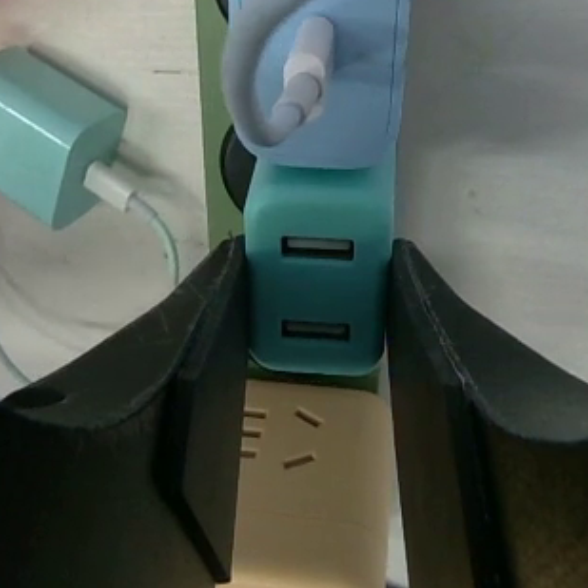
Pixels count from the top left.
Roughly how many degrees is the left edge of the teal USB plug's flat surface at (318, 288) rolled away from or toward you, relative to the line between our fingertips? away by 3 degrees
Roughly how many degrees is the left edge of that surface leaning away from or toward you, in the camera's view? away by 4 degrees
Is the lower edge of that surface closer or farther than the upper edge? farther
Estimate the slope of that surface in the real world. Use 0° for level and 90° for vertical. 18 degrees
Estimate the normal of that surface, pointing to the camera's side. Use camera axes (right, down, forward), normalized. (-0.09, 0.53, -0.84)
